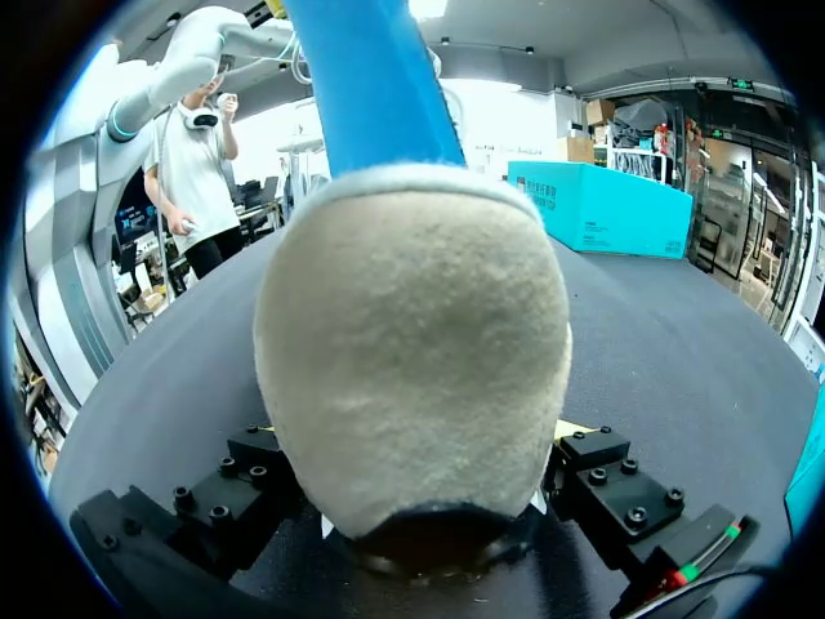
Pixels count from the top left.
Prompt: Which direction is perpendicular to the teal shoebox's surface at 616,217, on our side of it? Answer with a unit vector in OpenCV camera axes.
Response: x=-0.03, y=0.52, z=-0.86

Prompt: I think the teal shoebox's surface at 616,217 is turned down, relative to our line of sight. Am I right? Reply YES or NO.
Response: YES

